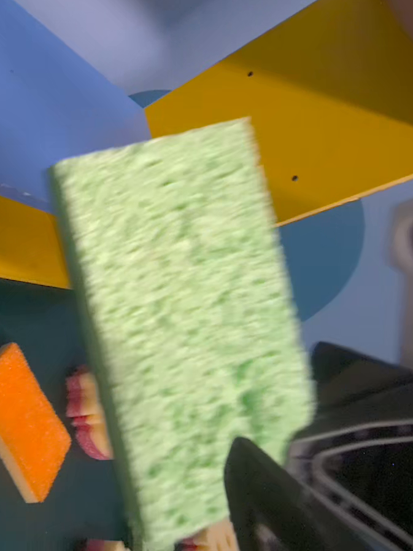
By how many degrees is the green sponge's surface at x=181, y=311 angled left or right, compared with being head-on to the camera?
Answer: 34 degrees right.
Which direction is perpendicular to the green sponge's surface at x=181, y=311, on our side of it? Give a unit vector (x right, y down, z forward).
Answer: (0.60, 0.03, -0.80)
